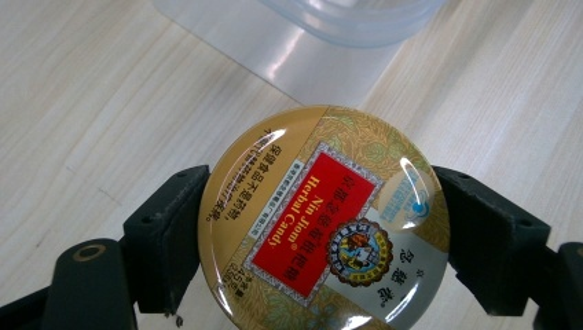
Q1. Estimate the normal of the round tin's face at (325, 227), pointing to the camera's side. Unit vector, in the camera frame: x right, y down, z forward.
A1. x=0.00, y=-0.12, z=-0.99

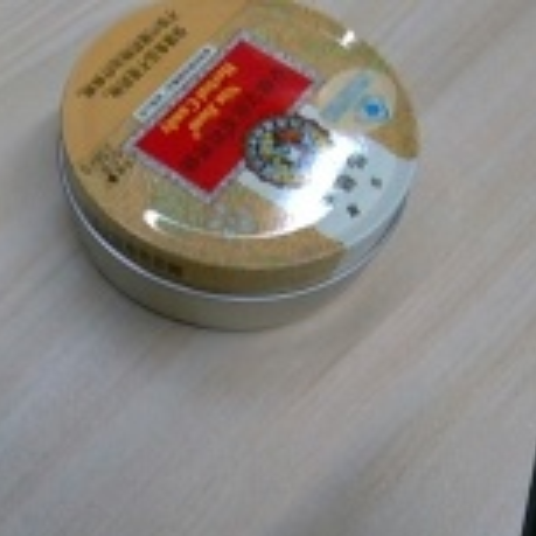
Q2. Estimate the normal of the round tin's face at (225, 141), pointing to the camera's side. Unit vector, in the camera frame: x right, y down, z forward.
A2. x=0.16, y=-0.54, z=-0.82

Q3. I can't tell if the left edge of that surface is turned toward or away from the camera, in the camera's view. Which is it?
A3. Toward the camera

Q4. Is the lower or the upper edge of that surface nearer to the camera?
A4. The lower edge

